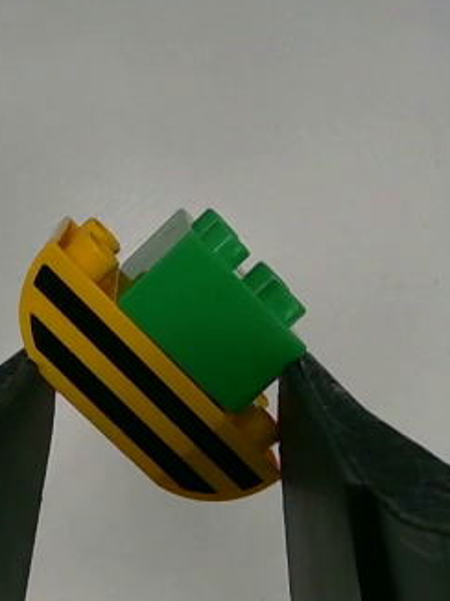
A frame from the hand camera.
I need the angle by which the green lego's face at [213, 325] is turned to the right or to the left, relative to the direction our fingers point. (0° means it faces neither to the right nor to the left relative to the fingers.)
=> 2 degrees right
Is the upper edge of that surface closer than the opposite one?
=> Yes
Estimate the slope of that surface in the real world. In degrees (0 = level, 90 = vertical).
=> 31 degrees
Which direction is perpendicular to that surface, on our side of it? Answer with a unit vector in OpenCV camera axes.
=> x=0.08, y=0.26, z=-0.96
